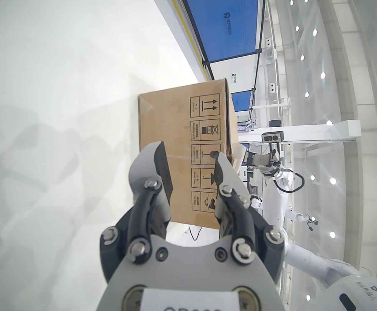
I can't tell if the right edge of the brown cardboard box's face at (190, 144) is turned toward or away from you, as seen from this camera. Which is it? toward
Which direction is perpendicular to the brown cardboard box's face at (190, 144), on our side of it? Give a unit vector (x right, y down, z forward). (-0.40, 0.04, -0.91)
